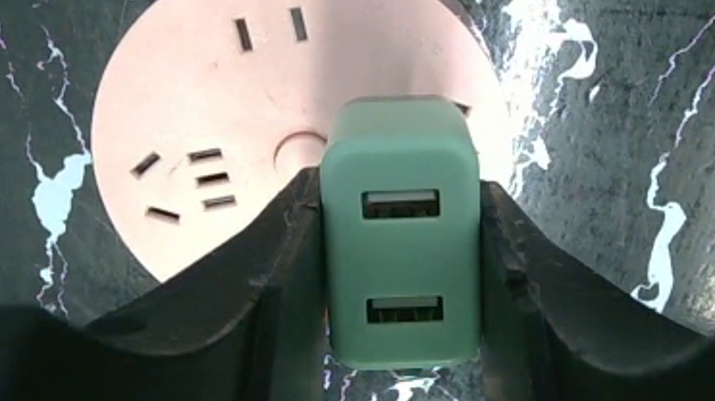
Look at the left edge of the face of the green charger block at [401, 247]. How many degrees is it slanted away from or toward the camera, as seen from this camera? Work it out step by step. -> Normal (right, down, forward): x=-0.08, y=0.22, z=-0.97
Result: away by 2 degrees
